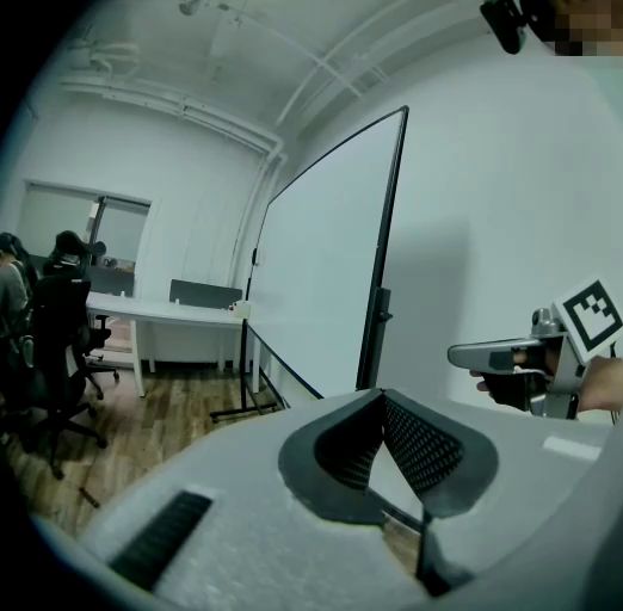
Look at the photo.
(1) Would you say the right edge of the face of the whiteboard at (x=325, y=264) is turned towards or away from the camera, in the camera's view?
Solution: towards
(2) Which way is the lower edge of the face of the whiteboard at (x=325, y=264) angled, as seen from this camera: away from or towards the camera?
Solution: towards
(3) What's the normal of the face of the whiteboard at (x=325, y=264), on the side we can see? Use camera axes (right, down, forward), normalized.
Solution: (-0.87, -0.10, -0.49)
